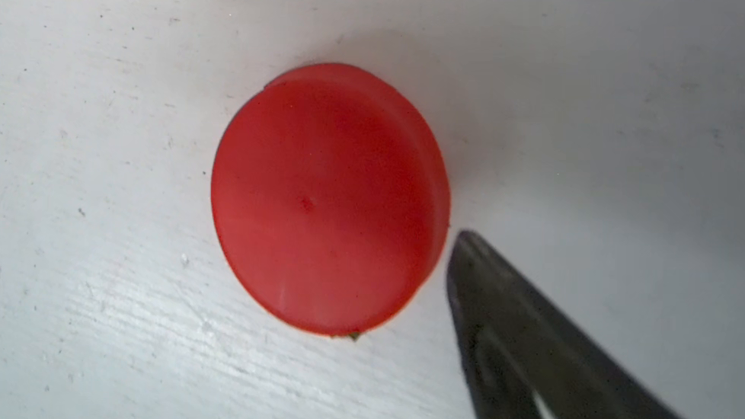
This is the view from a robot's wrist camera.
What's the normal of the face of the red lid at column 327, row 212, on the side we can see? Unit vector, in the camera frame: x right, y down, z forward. [-0.11, 0.16, -0.98]
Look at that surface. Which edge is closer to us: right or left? Right
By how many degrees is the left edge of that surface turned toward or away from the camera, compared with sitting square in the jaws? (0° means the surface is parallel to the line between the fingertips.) 23 degrees away
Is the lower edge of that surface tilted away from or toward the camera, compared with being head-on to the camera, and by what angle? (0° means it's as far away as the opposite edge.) 9 degrees away
